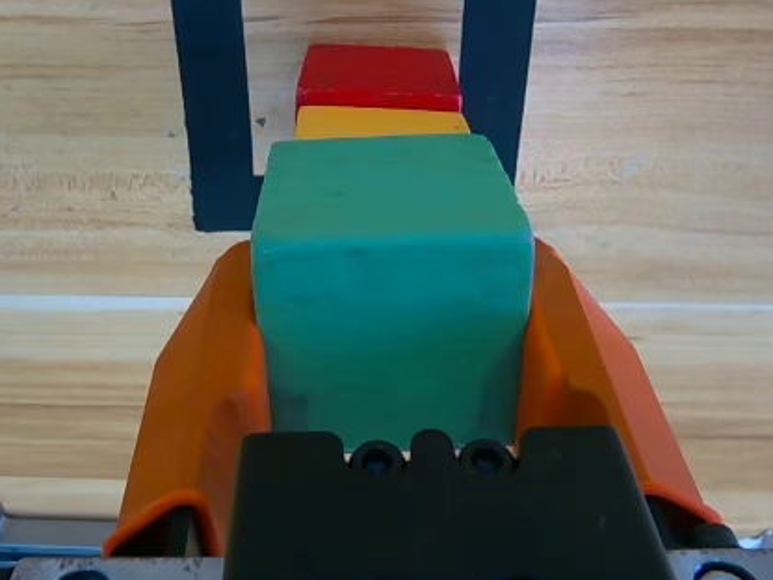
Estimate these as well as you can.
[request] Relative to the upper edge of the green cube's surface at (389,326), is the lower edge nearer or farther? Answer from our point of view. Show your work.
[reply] Normal (right, down, forward): [0.06, 0.53, -0.85]
Result: farther
